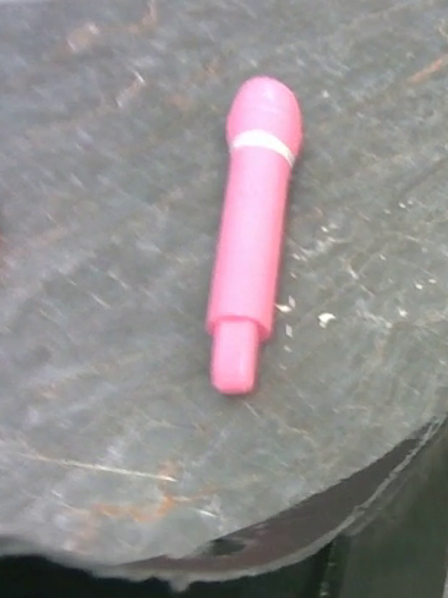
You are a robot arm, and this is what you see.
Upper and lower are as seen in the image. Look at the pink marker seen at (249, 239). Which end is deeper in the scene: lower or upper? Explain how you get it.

Ends: upper (269, 78); lower (230, 394)
Axis, lower to upper (right, down, forward): (0.11, -0.82, 0.57)
Result: the upper end

